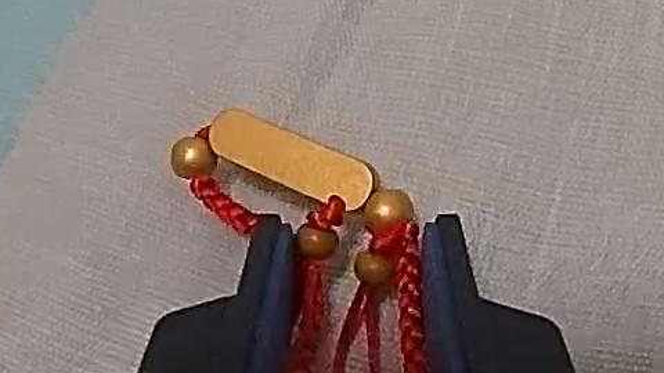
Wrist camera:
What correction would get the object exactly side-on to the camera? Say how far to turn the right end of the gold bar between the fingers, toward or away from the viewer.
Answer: turn it away from the viewer by 24°
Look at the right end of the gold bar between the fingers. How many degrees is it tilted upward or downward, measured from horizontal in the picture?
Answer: downward by 22°
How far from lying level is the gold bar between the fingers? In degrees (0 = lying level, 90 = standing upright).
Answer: 1°
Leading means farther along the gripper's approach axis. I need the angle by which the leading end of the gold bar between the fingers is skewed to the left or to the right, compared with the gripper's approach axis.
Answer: to the left by 64°
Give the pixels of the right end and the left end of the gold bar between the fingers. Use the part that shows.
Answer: (373, 192) and (209, 128)
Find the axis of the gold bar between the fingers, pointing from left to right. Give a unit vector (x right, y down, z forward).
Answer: [0.87, 0.34, -0.36]
